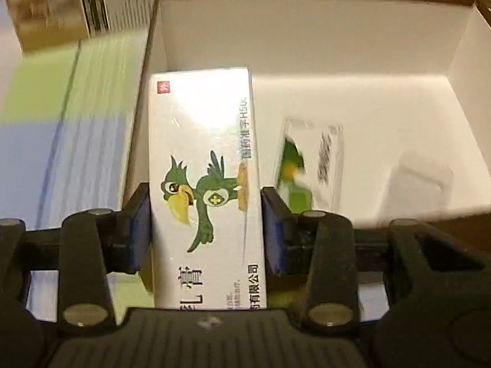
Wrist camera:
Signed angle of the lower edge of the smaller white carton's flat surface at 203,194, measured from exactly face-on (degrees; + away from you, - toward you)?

-6

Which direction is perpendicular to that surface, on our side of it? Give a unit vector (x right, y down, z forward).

x=0.00, y=-0.13, z=-0.99

